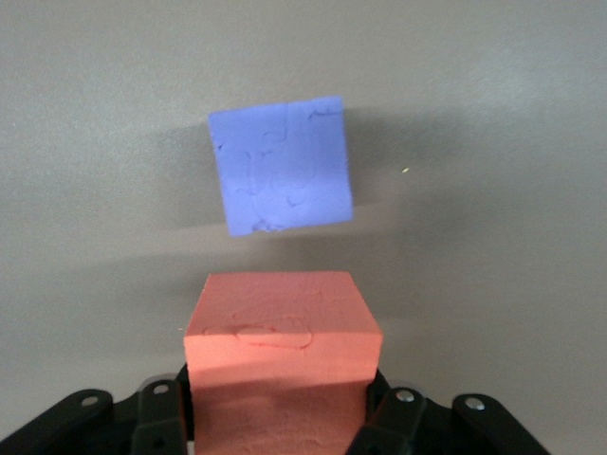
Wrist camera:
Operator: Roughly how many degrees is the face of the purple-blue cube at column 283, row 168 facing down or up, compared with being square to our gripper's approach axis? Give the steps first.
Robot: Normal (right, down, forward): [0.15, 0.21, -0.97]
Fingers: [0.01, -0.08, 1.00]
Result: 8 degrees down.
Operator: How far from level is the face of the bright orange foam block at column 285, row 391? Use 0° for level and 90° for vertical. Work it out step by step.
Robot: Normal (right, down, forward): [0.10, 0.26, -0.96]
Up: [0.09, 0.23, -0.97]
Result: 2 degrees.
